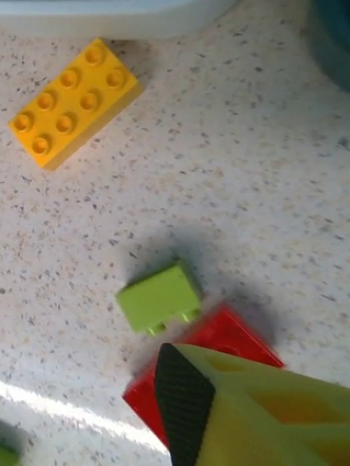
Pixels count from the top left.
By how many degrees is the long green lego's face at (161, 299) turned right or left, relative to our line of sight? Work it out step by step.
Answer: Normal (right, down, forward): [-0.06, 0.05, -1.00]
Result: 6 degrees left.
